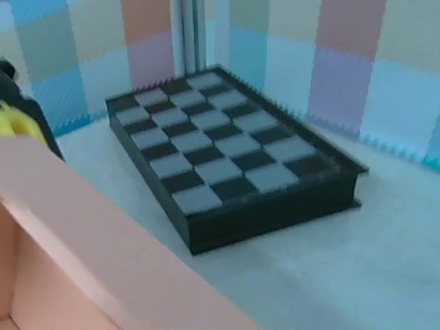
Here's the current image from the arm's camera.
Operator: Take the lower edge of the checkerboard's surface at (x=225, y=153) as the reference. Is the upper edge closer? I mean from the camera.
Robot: nope
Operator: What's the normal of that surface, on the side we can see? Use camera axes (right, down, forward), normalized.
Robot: x=-0.05, y=-0.86, z=-0.50
